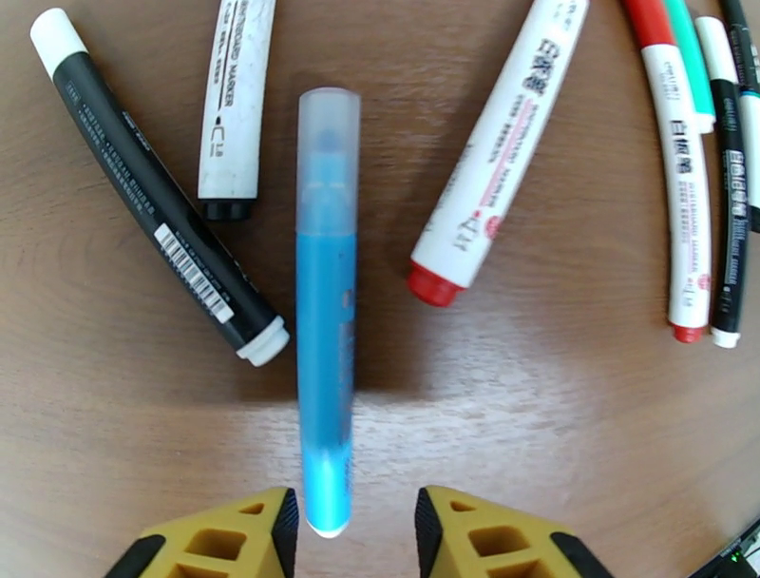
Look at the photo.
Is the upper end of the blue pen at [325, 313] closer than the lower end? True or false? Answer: true
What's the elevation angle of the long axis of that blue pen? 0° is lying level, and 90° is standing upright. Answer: 2 deg
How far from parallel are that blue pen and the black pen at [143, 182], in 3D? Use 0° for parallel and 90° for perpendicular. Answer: 38 deg
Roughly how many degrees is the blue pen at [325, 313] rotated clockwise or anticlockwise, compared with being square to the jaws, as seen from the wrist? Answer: 1 deg clockwise
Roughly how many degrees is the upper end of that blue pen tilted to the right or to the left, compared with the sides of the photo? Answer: 0 deg
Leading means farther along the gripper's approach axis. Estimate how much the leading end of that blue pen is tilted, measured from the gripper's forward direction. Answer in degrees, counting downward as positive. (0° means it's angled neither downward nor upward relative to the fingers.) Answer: -75
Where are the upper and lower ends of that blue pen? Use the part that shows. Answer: [329, 87] and [329, 538]
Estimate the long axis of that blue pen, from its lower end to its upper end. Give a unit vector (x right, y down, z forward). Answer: (0.03, -0.98, -0.18)
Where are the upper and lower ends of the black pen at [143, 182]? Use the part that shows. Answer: [45, 10] and [275, 356]
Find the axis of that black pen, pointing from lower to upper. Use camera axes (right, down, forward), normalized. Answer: (-0.59, -0.78, -0.20)
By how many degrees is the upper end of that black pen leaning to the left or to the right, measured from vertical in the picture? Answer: 34 deg left
